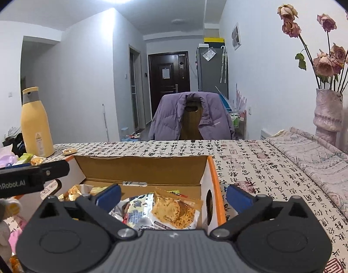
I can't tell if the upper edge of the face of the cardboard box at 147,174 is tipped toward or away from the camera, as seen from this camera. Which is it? Toward
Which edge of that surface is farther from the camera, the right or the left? Left
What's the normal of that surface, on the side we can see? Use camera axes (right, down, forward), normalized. (-0.12, 0.27, -0.96)
